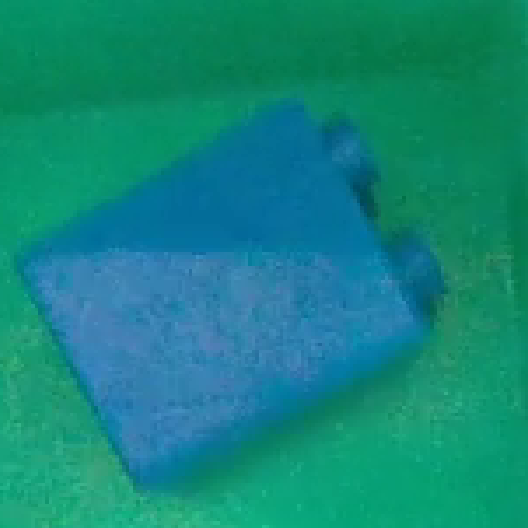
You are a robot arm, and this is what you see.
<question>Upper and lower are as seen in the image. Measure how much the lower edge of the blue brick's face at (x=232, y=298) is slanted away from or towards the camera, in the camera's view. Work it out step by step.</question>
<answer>Normal (right, down, forward): (-0.08, -0.05, -1.00)
Result: 2° towards the camera</answer>
